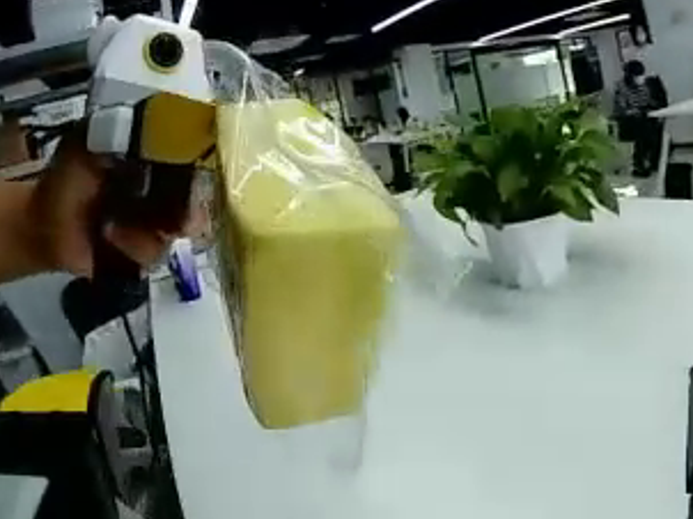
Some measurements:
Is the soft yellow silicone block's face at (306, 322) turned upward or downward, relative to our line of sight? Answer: Downward.
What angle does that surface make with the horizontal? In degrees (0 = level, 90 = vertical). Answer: 66 degrees.
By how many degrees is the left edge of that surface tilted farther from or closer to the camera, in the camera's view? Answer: 4 degrees closer to the camera.
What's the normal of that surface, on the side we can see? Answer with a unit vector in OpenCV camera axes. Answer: [0.10, 0.64, -0.77]
